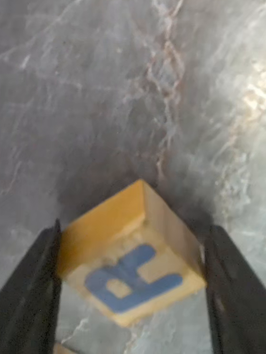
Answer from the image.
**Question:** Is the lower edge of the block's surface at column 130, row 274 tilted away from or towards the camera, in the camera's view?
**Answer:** Away

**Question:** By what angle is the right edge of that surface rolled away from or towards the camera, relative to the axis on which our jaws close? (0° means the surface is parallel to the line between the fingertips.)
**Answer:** 1 deg away

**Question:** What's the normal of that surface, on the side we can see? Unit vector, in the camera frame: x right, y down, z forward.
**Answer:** x=0.04, y=0.66, z=-0.75

